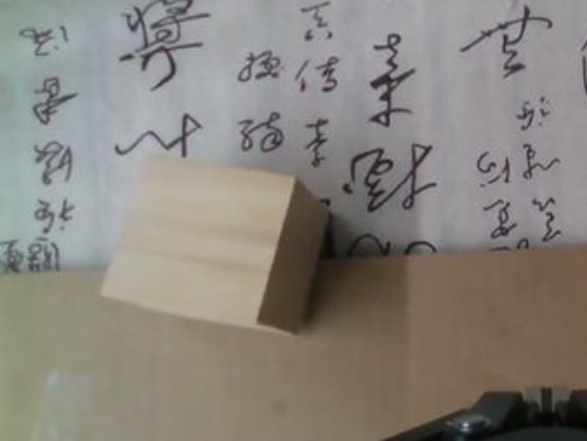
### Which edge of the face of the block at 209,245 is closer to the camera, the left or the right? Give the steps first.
Normal (right, down, forward): [-0.26, -0.20, -0.94]
Result: the right edge

